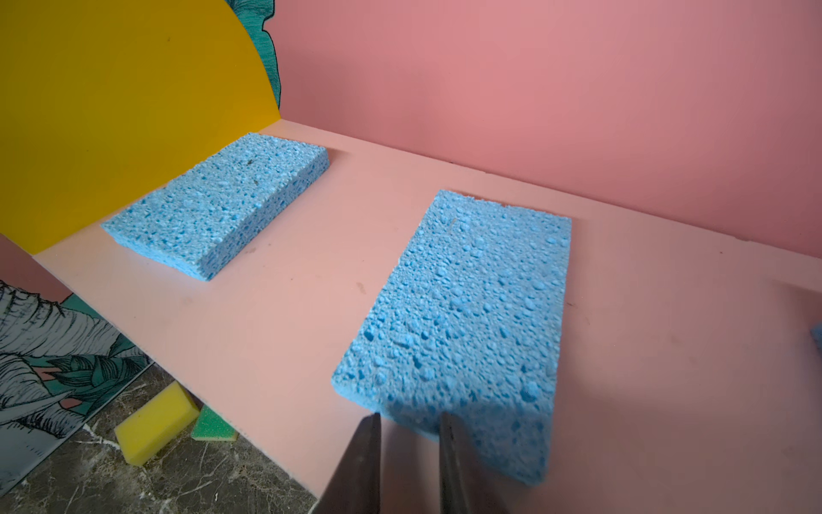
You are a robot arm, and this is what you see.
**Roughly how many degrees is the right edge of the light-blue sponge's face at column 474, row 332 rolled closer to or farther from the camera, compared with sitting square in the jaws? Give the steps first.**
Normal (right, down, forward): x=-0.02, y=-0.70, z=-0.72
Line between the fingertips: x=1.00, y=0.00, z=0.02
Result: 2 degrees closer to the camera

